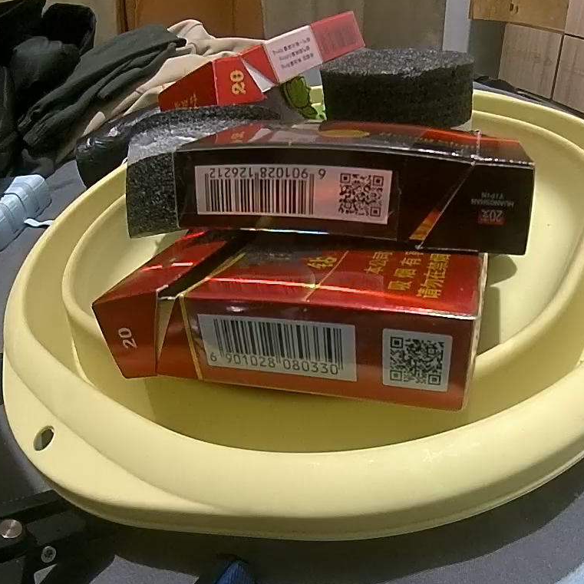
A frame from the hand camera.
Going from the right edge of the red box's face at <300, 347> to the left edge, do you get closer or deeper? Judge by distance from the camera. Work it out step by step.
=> Normal (right, down, forward): x=-0.36, y=0.37, z=-0.86
Result: deeper
